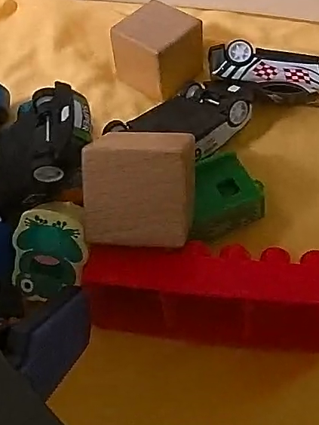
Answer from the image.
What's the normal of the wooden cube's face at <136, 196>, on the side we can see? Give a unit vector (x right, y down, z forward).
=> [-0.15, 0.26, -0.95]
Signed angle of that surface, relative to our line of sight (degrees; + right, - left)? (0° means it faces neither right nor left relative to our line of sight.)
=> -11
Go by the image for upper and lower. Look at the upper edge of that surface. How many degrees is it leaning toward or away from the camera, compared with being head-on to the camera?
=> toward by 13 degrees
